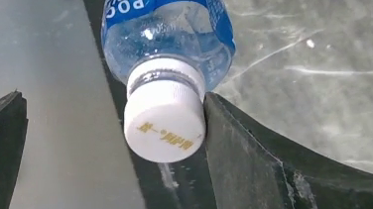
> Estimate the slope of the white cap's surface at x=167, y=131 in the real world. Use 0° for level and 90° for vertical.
44°
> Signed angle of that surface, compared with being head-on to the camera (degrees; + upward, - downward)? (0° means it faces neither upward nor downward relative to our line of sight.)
-41
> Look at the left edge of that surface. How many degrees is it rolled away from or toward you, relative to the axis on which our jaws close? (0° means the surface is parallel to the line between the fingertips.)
away from me by 4°
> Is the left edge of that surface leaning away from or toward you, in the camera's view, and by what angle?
0°
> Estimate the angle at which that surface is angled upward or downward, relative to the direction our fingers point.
upward by 20°
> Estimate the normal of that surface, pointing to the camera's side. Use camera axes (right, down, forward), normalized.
(0.04, 0.61, -0.79)
